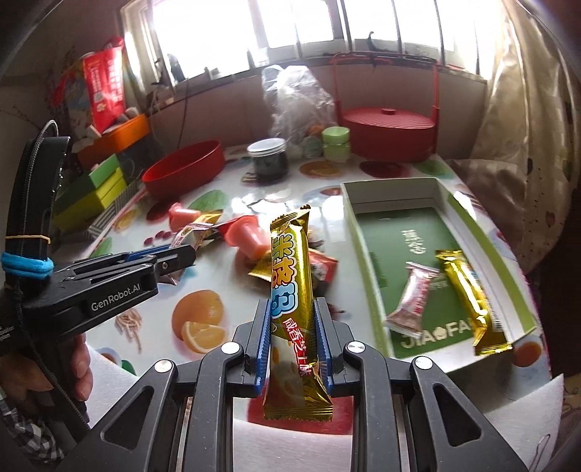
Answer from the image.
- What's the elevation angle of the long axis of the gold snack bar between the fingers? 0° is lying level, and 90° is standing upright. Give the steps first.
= Ends: lower [295, 422]; upper [288, 206]
Axis, upper to lower (right, down, forward): x=0.02, y=0.77, z=-0.63
Up: x=-0.17, y=-0.73, z=-0.66
Result: 9 degrees
